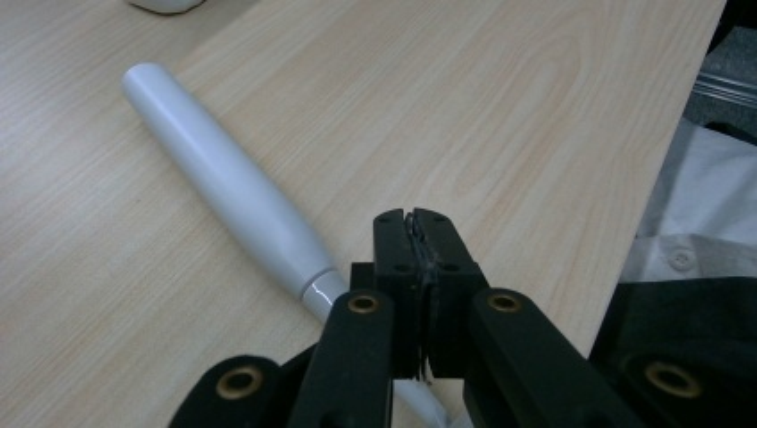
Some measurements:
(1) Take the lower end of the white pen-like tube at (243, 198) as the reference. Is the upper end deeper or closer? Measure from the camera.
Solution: Deeper
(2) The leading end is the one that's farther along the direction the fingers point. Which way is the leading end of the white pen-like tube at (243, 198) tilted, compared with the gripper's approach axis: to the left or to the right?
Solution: To the left
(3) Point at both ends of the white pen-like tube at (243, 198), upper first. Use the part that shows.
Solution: (130, 69) and (339, 305)
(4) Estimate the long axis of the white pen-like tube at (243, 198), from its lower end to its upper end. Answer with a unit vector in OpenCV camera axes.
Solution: (-0.68, -0.63, 0.38)
